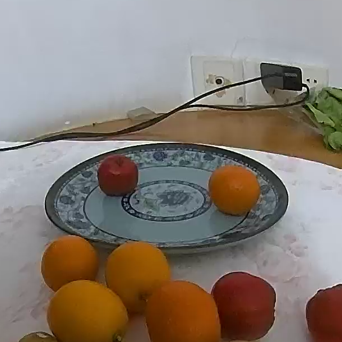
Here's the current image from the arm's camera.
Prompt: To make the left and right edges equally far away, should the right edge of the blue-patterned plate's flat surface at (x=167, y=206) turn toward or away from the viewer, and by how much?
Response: Turn it 5 degrees away from the viewer.

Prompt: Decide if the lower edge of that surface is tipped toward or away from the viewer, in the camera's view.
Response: Toward the viewer.

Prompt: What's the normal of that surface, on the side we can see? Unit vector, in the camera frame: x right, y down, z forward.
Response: [-0.05, -0.92, -0.40]

